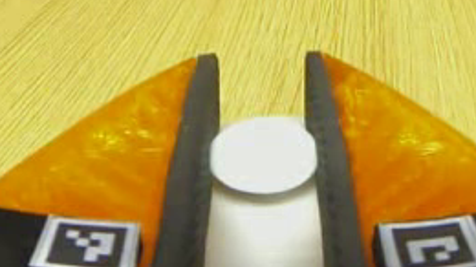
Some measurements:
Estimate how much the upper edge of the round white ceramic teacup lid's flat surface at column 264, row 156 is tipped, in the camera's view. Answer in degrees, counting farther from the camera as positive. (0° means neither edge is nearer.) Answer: 39
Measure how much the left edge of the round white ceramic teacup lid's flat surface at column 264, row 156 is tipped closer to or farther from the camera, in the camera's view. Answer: 3 degrees farther.
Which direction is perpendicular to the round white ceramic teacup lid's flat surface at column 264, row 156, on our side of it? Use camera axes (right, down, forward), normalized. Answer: (-0.06, -0.66, -0.75)
